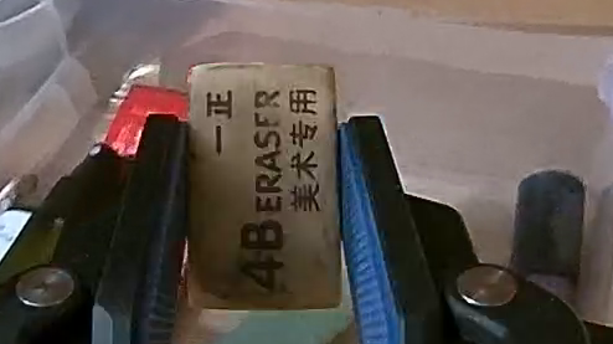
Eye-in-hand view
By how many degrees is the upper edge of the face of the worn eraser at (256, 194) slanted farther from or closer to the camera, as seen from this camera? farther by 2 degrees
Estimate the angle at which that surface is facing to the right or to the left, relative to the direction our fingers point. left by 4 degrees
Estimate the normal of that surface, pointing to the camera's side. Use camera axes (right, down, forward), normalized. [0.01, -0.07, -1.00]
